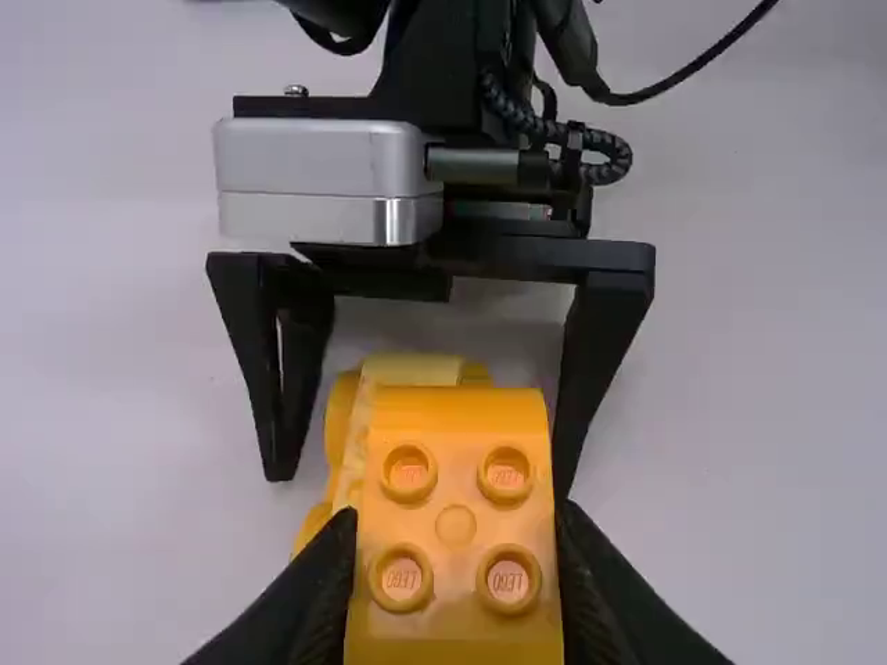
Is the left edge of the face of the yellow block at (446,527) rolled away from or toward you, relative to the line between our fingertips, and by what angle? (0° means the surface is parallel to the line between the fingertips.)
1 degree away

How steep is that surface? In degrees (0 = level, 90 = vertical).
4 degrees

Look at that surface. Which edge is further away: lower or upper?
Upper

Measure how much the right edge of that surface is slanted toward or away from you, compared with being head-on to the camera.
2 degrees toward

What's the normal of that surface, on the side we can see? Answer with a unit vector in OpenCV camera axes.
[-0.05, -0.49, -0.87]

